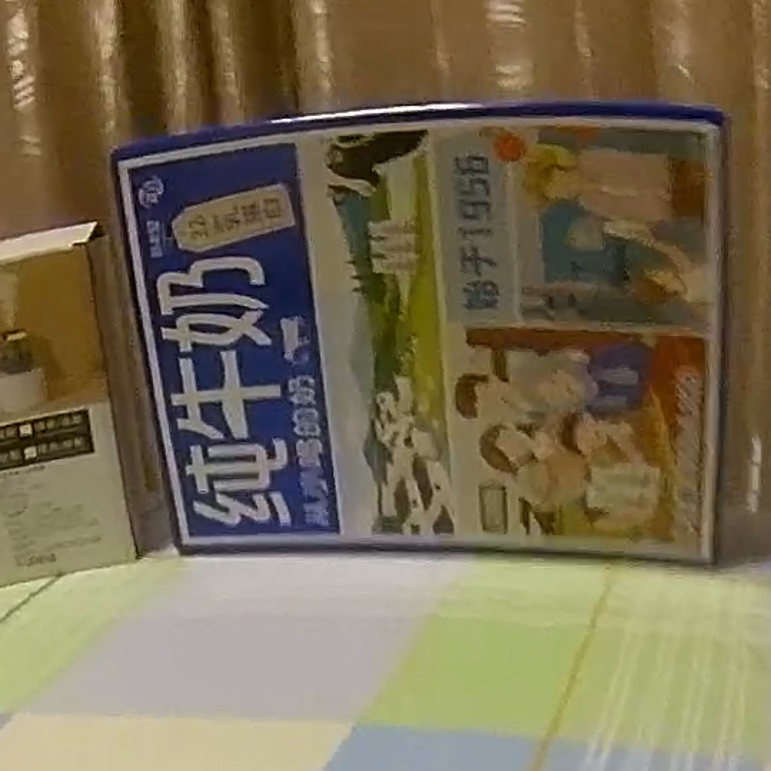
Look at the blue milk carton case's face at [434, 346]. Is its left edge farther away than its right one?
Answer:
yes
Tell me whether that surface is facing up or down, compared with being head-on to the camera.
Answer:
down
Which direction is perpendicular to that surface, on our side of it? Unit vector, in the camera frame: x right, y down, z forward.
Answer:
x=-0.23, y=0.21, z=-0.95
